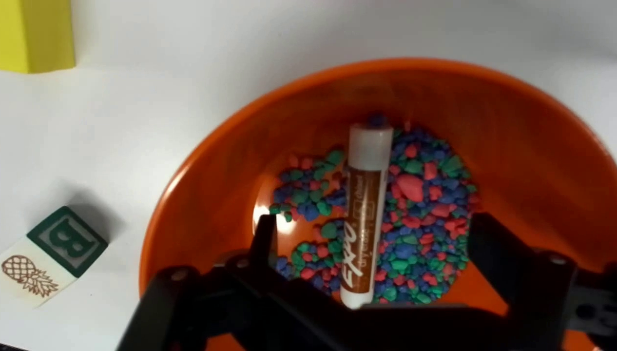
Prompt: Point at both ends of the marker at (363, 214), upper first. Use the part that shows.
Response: (368, 124) and (357, 308)

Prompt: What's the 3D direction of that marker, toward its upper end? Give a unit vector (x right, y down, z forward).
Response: (-0.02, -0.91, -0.41)

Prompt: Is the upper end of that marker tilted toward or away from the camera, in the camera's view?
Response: toward the camera

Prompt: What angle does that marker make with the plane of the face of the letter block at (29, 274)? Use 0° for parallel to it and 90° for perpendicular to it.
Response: 3 degrees

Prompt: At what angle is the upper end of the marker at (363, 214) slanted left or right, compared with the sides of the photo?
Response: 3 degrees right

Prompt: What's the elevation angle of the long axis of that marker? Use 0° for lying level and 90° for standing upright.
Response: 2 degrees

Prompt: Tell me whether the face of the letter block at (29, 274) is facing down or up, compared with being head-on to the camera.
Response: down

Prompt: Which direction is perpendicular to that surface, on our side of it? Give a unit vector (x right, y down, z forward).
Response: (0.05, 0.37, -0.93)

